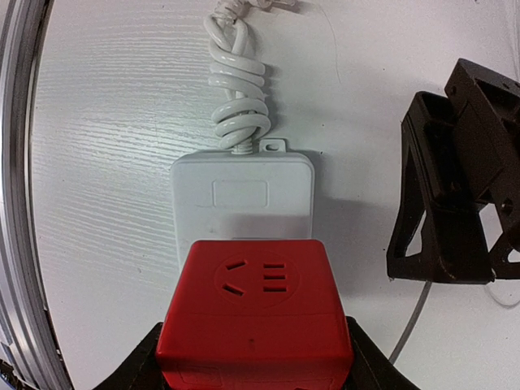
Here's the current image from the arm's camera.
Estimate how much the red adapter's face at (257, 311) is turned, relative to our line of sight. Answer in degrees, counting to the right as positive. 0
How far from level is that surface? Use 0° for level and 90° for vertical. 80 degrees
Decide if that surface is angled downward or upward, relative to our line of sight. up
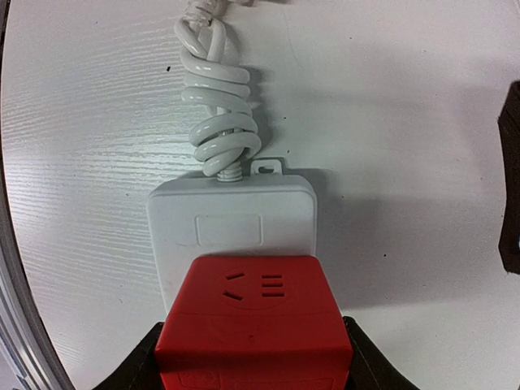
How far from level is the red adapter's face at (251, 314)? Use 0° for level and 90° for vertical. 89 degrees
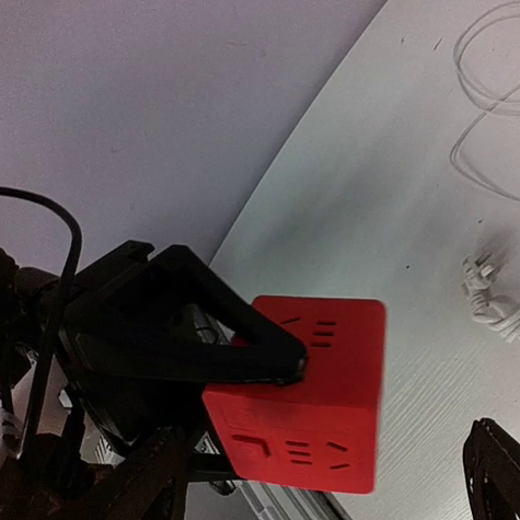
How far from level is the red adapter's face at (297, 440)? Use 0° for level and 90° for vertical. 49 degrees
